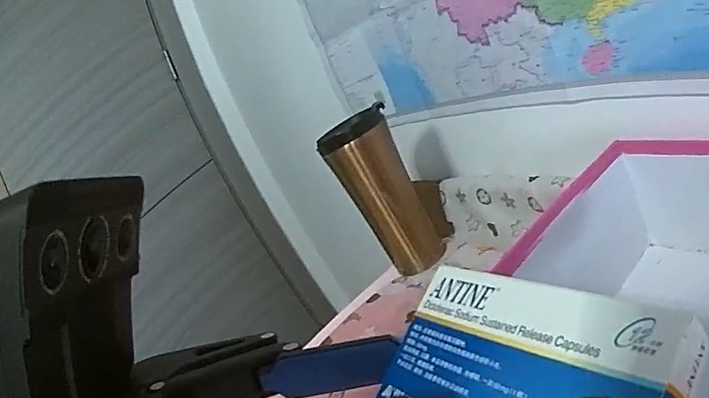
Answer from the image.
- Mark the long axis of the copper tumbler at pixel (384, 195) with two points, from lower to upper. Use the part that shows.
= (428, 268) and (343, 121)
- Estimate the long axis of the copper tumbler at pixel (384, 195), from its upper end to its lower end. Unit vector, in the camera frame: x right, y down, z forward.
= x=0.52, y=0.81, z=0.29
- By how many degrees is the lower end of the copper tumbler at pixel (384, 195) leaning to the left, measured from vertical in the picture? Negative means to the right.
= -30
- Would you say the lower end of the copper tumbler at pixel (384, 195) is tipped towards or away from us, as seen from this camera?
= away
